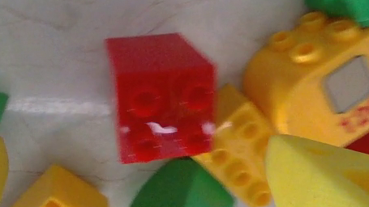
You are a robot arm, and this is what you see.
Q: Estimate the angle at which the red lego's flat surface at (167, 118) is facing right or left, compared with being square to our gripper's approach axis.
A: right by 7 deg
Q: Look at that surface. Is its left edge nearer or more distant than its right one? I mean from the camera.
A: nearer
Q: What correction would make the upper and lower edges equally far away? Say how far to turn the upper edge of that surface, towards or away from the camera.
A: turn it away from the camera by 25 deg
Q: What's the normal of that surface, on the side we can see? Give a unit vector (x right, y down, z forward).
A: [0.26, 0.38, -0.89]
